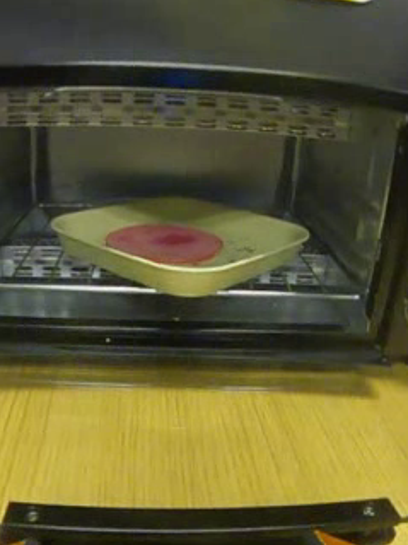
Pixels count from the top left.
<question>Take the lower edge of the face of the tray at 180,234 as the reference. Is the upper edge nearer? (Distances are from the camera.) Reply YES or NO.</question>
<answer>NO</answer>
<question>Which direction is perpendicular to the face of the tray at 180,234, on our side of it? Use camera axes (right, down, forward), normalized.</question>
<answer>(0.08, -0.87, -0.48)</answer>
